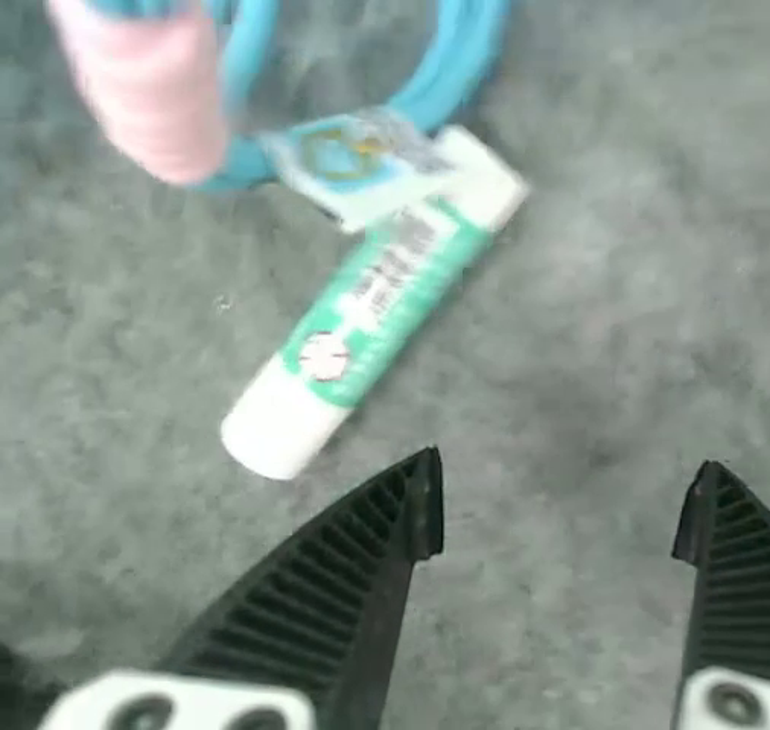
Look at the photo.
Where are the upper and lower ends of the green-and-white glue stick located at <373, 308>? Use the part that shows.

<501, 160> and <240, 462>

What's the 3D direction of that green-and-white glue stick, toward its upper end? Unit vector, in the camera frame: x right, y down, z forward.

x=0.63, y=-0.73, z=-0.25

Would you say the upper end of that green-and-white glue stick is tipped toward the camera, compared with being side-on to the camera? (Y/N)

Y

